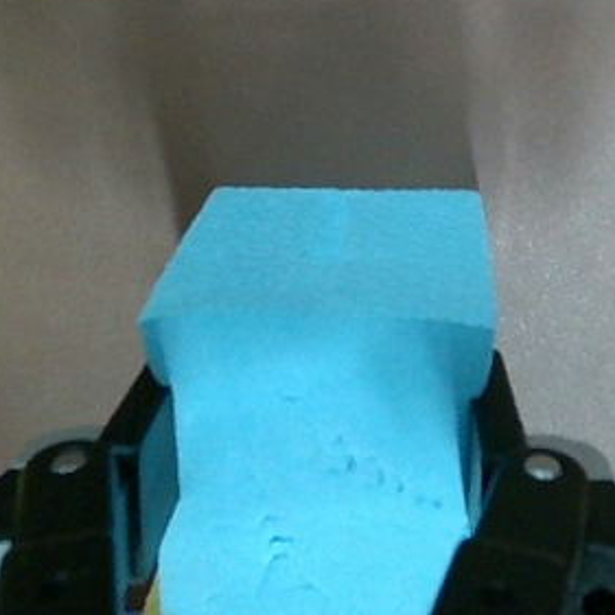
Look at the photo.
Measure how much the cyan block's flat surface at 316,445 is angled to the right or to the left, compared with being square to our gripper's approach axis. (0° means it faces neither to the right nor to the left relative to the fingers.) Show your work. Normal (right, down, forward): (-0.12, 0.43, -0.89)
Fingers: (0.08, -0.32, 0.94)
Result: 3 degrees to the left
